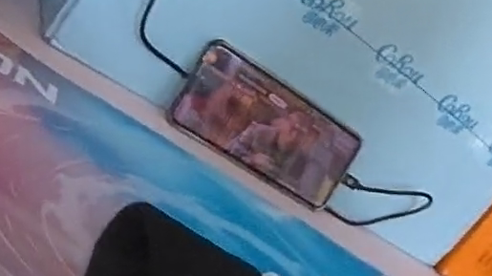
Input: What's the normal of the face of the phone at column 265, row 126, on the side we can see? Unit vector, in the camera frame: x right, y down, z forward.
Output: [0.36, 0.20, -0.91]
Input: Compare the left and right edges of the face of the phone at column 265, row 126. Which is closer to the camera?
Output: left
